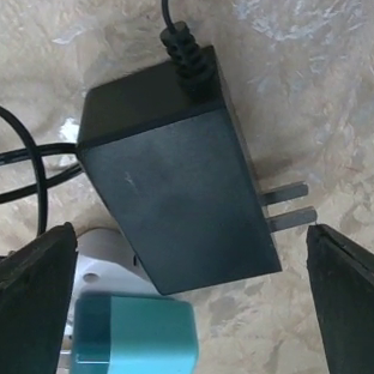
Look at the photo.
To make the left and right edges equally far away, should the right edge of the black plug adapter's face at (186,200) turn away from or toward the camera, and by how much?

Turn it 1 degree toward the camera.

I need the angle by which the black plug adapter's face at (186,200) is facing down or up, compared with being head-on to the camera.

44 degrees down.

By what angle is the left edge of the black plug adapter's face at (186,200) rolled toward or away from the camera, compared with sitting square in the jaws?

2 degrees toward.

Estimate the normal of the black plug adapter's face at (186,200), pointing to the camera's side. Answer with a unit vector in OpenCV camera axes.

(0.02, 0.67, -0.74)

